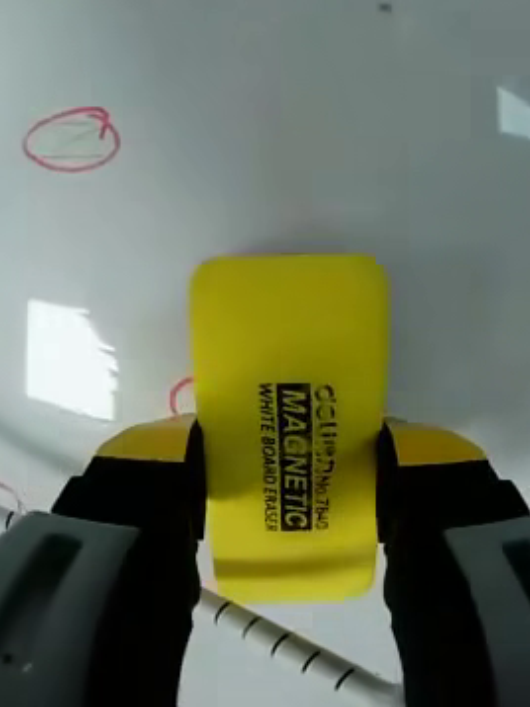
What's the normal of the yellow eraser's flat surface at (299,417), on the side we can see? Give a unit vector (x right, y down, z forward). [-0.07, 0.19, -0.98]
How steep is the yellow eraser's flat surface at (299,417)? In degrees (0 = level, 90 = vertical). 1°
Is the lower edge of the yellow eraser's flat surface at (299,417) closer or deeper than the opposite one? deeper
